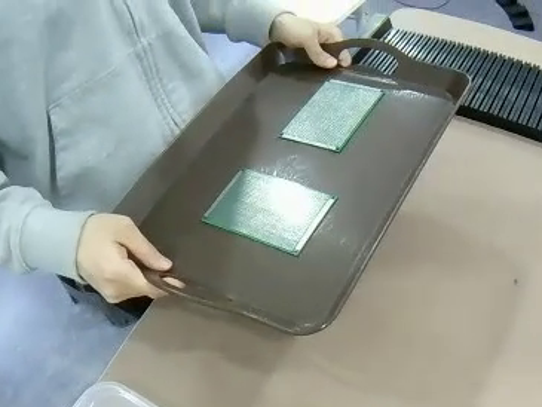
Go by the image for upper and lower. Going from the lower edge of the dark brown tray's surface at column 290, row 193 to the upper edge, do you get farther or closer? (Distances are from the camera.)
farther

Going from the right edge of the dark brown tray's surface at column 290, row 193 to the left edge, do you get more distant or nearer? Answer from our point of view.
more distant

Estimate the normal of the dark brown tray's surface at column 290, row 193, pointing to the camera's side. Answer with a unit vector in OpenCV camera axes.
[-0.25, -0.66, -0.70]

